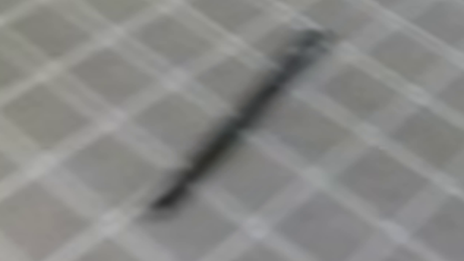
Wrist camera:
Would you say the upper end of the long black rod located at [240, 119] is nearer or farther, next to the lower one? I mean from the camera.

farther

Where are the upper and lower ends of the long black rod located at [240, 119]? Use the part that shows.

[323, 28] and [154, 213]

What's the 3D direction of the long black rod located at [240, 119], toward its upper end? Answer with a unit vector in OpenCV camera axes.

[0.55, -0.61, 0.58]

